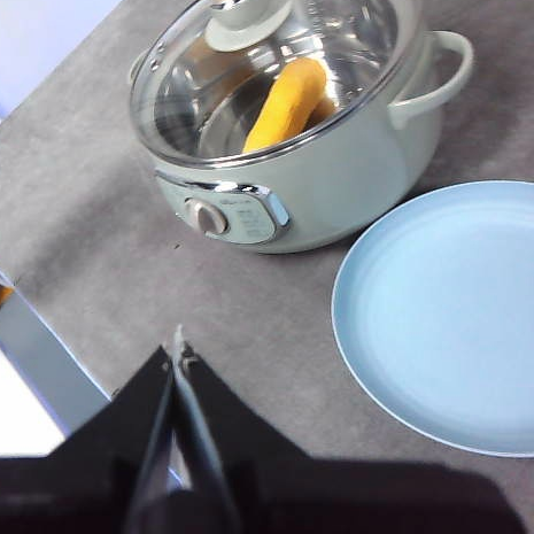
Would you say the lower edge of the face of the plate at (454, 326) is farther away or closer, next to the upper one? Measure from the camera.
closer
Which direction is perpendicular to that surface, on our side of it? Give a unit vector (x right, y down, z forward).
(-0.31, -0.49, -0.81)
